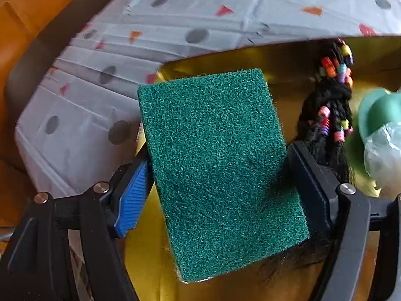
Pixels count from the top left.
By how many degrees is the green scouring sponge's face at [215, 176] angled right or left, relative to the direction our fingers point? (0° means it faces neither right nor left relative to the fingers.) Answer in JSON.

{"direction": "right", "degrees": 7}

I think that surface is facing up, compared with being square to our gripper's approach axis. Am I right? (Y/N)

Y

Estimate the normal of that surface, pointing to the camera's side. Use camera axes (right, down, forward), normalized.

x=0.02, y=-0.10, z=-0.99

